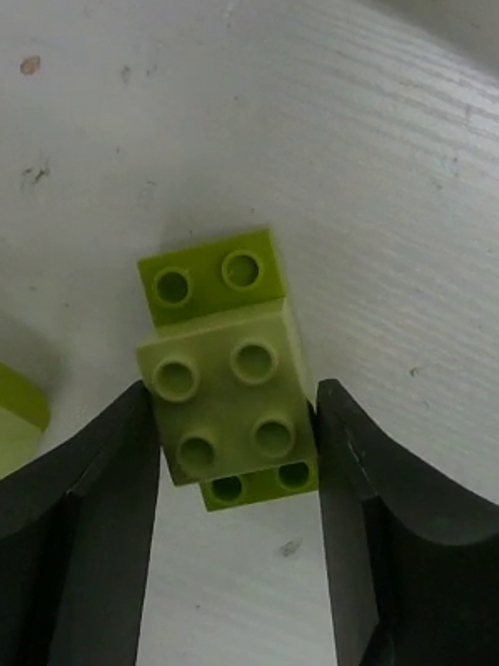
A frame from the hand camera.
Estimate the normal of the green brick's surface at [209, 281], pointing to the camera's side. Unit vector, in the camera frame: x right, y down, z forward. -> [-0.03, 0.10, -0.99]
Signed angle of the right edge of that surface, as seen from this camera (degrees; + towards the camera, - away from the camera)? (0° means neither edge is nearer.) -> 5
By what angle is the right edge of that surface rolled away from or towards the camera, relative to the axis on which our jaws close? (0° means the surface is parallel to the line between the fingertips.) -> 0°.
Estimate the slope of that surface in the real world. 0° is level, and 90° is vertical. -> 9°.
